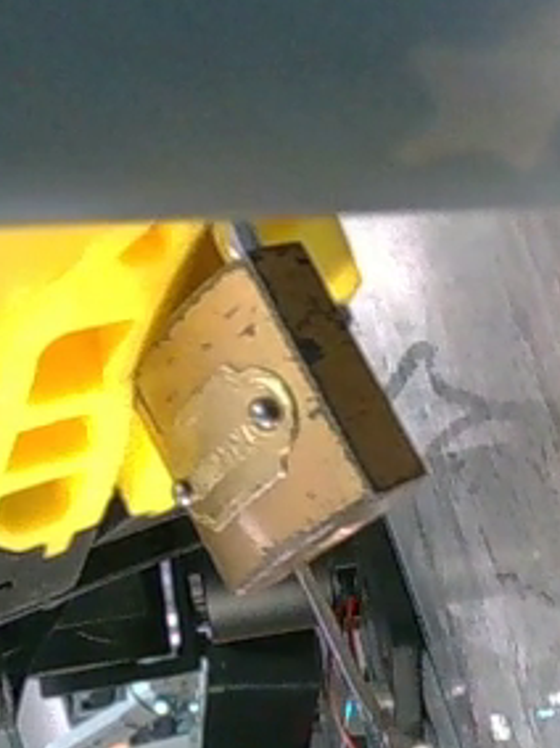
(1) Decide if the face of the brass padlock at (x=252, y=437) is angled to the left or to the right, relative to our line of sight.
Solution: Left.
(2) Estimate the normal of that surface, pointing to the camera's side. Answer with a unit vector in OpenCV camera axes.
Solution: (-0.67, 0.21, -0.72)
